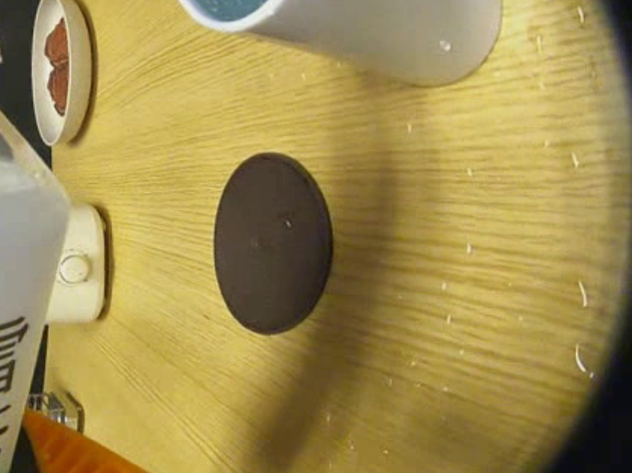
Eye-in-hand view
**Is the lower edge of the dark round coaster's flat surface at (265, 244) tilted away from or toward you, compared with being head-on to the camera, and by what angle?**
2 degrees toward.

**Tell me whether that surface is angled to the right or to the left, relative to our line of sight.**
Left.

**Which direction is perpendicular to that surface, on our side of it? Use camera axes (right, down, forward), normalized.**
x=-0.70, y=-0.03, z=-0.71

